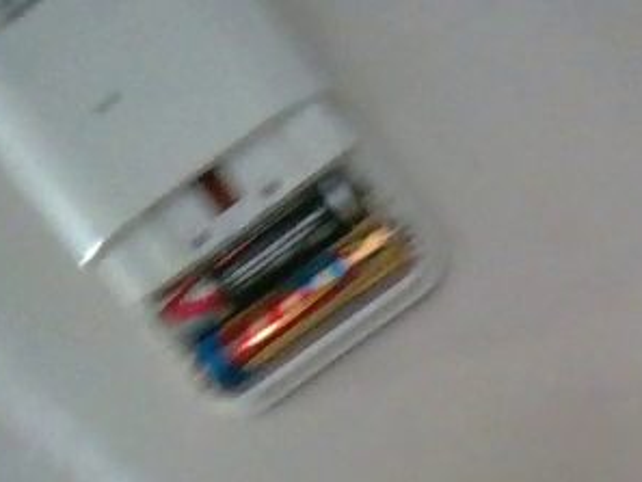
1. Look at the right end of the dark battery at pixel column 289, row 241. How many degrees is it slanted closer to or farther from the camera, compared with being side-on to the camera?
Closer by 5°.
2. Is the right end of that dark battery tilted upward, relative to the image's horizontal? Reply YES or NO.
YES
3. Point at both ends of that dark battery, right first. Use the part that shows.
column 355, row 188 and column 223, row 295
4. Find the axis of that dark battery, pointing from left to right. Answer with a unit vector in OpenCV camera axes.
x=0.77, y=-0.64, z=-0.06
